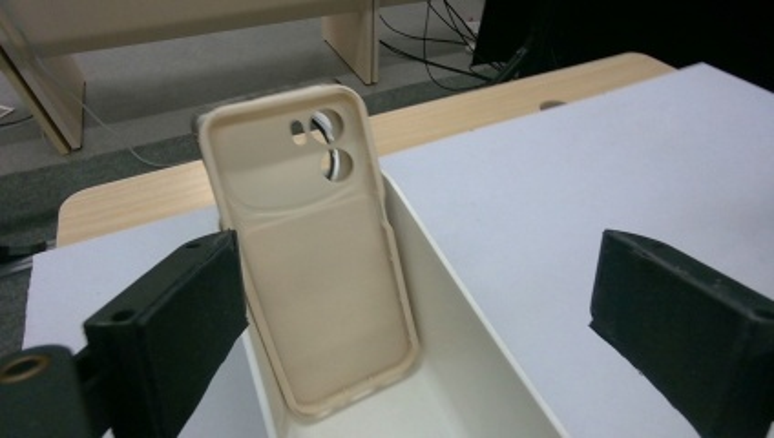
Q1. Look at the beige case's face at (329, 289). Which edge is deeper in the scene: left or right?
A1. the right edge

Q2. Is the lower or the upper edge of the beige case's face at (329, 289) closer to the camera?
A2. the upper edge

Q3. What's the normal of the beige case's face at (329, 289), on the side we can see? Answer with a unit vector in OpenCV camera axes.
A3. (0.30, 0.09, -0.95)

